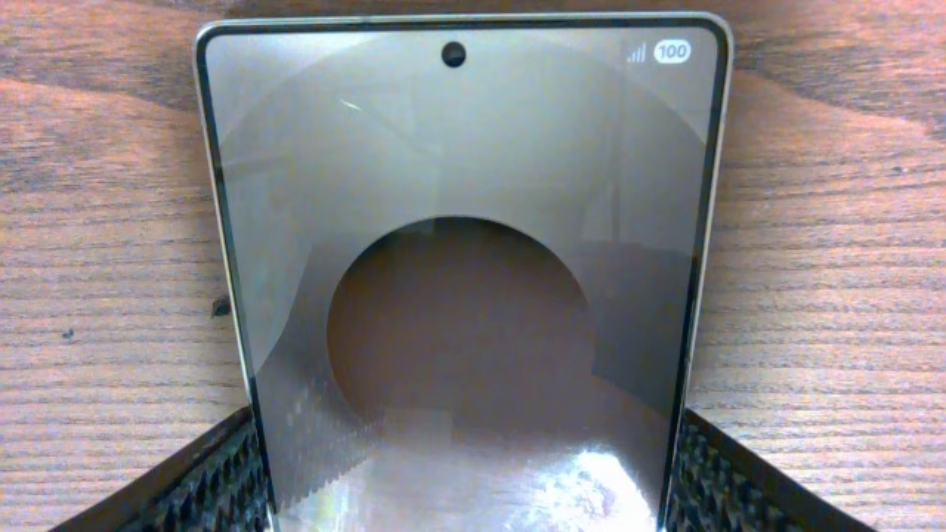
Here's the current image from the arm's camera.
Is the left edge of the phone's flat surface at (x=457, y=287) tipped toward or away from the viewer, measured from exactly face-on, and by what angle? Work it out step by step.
Normal (right, down, forward): [-0.02, 0.33, -0.94]
Result: away by 3 degrees
